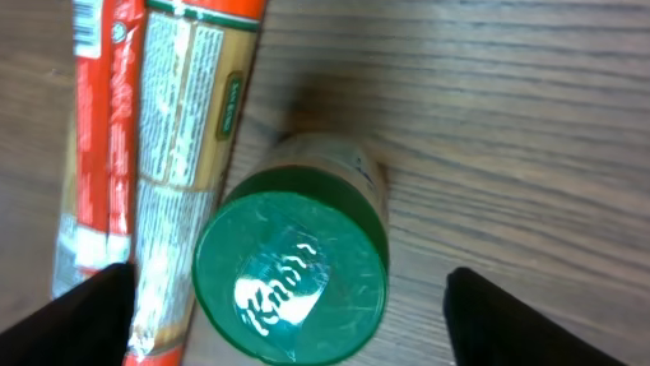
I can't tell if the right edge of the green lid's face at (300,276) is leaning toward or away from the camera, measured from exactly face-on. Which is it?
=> toward
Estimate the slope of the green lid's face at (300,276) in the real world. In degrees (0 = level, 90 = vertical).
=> 2 degrees
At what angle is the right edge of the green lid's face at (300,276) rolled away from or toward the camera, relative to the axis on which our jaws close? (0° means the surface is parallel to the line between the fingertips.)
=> toward by 10 degrees
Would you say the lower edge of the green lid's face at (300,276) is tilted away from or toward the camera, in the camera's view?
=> away
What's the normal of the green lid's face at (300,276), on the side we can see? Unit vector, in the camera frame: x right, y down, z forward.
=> x=-0.10, y=0.32, z=-0.94
